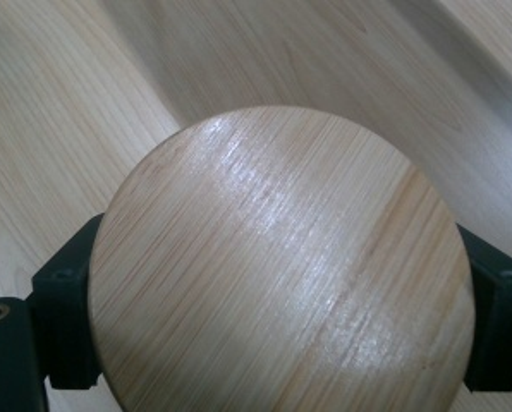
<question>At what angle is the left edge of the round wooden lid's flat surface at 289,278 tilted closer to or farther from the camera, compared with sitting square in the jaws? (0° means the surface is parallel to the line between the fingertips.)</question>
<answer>closer to the camera by 2 deg</answer>
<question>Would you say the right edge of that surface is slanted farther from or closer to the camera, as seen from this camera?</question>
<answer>farther from the camera</answer>
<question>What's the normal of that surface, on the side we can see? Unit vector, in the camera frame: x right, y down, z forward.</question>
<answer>[0.10, -0.30, -0.95]</answer>
